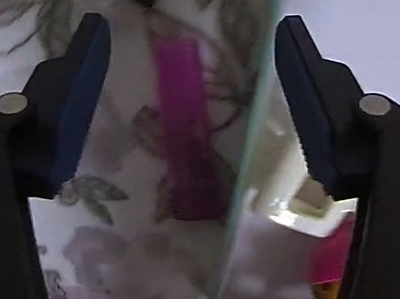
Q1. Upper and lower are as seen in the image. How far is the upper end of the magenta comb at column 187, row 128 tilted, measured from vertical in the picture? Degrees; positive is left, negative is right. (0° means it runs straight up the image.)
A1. 7

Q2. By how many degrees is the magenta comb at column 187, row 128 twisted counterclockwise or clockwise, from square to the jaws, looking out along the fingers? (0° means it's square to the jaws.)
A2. counterclockwise by 9°

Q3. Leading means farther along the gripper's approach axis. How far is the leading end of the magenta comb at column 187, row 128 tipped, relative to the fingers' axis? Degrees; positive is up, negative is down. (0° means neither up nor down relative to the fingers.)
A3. 47

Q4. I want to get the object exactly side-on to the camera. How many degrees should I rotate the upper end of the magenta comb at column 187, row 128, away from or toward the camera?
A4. turn it away from the camera by 2°

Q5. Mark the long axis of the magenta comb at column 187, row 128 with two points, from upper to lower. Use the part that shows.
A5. column 176, row 33 and column 198, row 221

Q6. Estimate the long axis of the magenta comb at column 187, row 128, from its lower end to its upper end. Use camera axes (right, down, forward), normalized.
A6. [-0.12, -0.99, -0.08]

